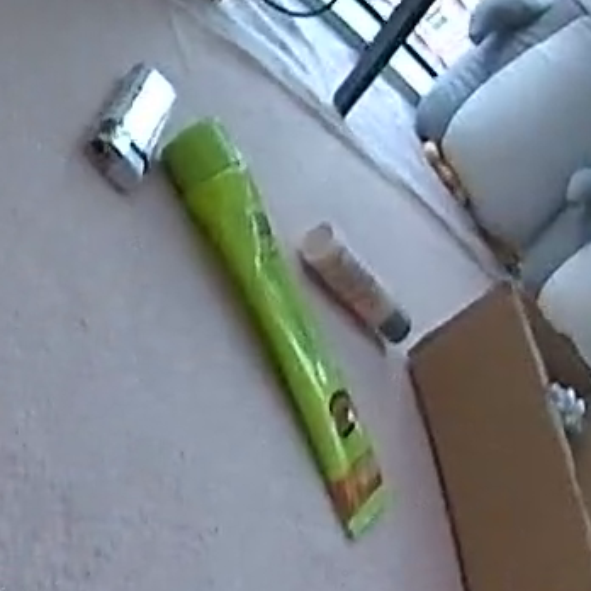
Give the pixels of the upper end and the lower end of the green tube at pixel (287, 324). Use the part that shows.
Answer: (183, 130) and (374, 526)
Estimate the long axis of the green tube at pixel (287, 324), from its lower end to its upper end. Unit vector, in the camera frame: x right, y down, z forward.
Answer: (-0.48, -0.88, 0.02)
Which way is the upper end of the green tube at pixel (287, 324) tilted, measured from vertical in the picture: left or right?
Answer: Left.
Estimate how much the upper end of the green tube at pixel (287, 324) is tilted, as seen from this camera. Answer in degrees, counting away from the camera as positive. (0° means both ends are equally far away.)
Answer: 0
